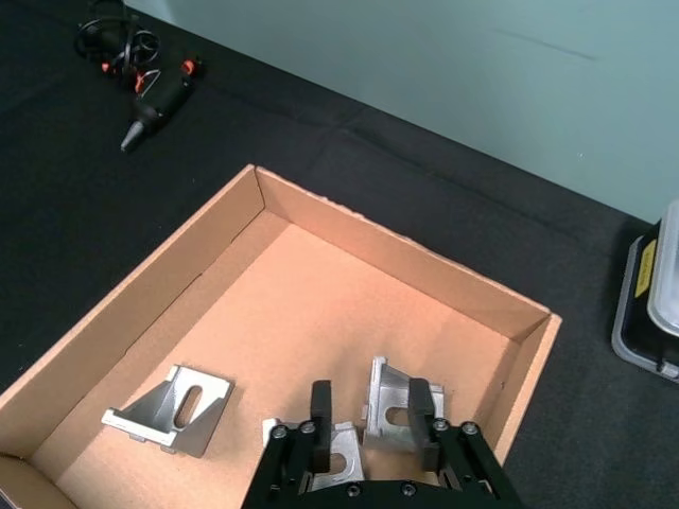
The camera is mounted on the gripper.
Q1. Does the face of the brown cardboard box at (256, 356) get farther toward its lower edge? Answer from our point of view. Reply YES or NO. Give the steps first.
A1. Normal (right, down, forward): (-0.01, -0.55, -0.83)
Result: NO

